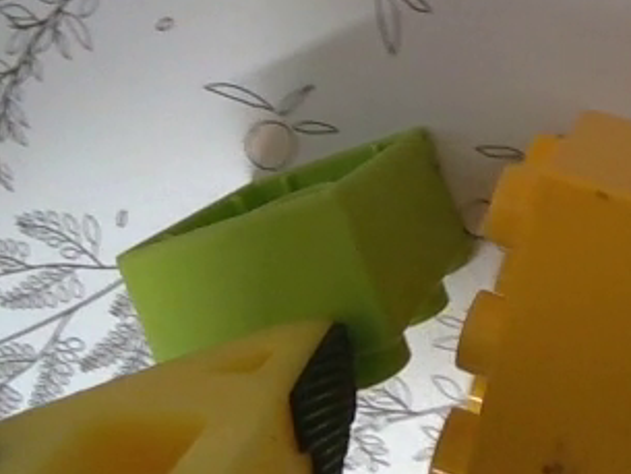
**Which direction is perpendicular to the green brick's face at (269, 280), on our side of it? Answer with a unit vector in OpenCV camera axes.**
[-0.39, 0.34, -0.86]

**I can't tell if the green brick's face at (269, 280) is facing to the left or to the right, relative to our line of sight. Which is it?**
left

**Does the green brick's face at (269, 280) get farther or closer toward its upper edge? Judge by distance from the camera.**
closer

